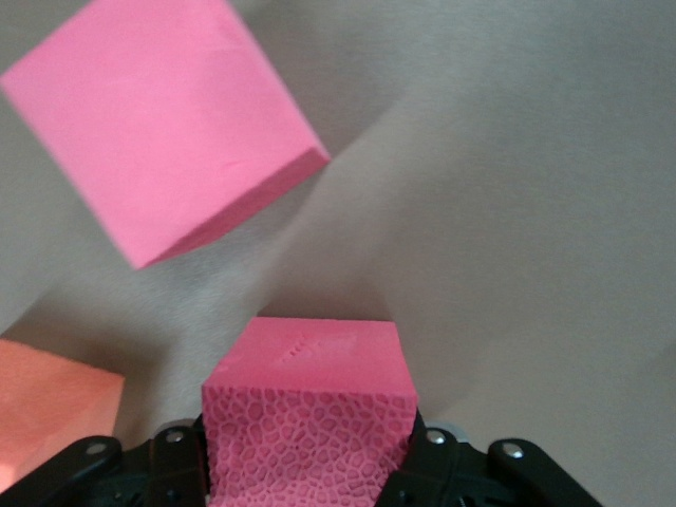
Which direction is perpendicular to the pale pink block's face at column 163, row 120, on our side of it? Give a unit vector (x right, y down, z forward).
(-0.04, 0.17, -0.98)

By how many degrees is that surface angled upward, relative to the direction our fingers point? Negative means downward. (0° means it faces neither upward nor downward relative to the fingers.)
-6

